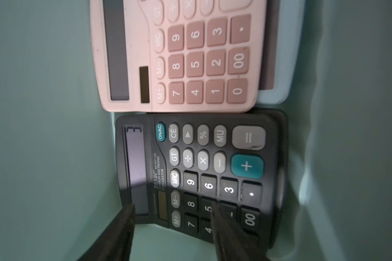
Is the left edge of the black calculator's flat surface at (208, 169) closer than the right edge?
nope
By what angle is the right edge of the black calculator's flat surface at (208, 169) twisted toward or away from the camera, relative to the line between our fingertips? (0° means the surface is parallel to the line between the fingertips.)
toward the camera by 22 degrees
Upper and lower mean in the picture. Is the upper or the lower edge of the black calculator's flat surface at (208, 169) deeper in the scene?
the lower edge
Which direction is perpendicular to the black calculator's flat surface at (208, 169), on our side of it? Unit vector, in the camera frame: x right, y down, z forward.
(-0.25, 0.19, -0.95)
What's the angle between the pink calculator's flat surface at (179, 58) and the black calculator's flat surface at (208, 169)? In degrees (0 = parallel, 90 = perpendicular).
3 degrees
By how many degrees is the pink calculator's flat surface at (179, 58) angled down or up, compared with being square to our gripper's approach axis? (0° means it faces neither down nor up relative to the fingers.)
up by 14 degrees
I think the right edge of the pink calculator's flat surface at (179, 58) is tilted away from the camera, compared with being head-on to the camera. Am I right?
nope
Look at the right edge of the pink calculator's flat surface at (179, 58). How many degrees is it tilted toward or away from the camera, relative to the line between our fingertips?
toward the camera by 19 degrees
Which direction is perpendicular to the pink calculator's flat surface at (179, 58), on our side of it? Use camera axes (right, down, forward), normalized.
(-0.20, 0.21, -0.96)
